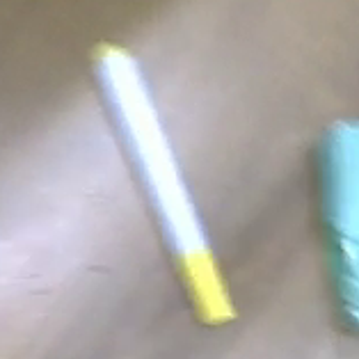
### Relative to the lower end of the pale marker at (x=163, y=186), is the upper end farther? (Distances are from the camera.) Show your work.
Ends: upper (x=105, y=42); lower (x=220, y=325)
Axis, lower to upper (right, down, forward): [-0.39, -0.90, 0.19]
Result: yes

